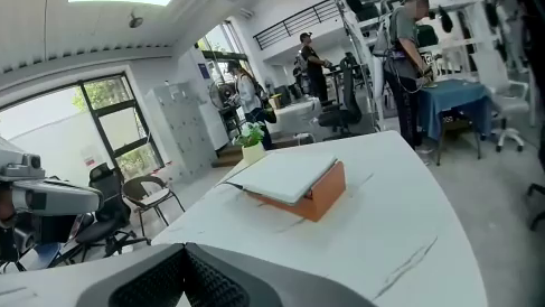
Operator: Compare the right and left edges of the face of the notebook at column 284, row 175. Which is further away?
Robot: Left.
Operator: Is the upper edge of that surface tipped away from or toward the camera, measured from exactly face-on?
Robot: Away.
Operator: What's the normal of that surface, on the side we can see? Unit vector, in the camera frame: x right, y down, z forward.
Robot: x=-0.23, y=-0.93, z=-0.29
